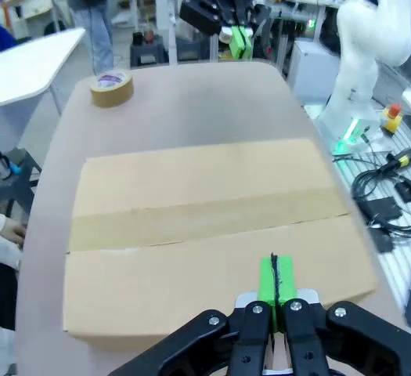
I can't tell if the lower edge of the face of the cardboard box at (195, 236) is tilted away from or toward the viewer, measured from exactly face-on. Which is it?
Toward the viewer
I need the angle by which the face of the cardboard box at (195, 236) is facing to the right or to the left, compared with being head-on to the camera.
To the left by 4 degrees
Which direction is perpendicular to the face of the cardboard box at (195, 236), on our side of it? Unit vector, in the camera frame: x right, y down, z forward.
(-0.02, -0.62, -0.78)
